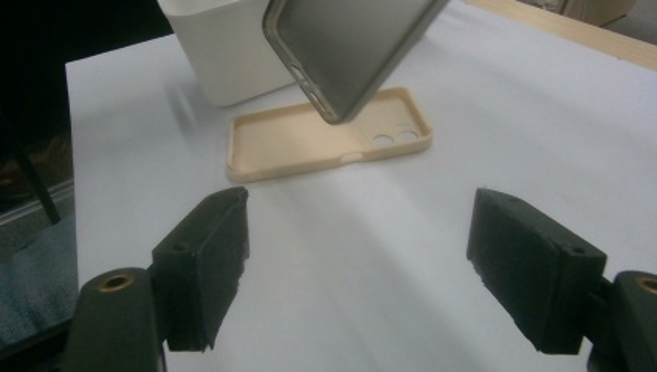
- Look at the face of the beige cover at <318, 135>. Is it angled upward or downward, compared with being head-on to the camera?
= up
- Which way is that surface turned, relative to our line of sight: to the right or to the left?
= left
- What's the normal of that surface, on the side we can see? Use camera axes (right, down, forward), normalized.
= [-0.09, -0.65, -0.76]
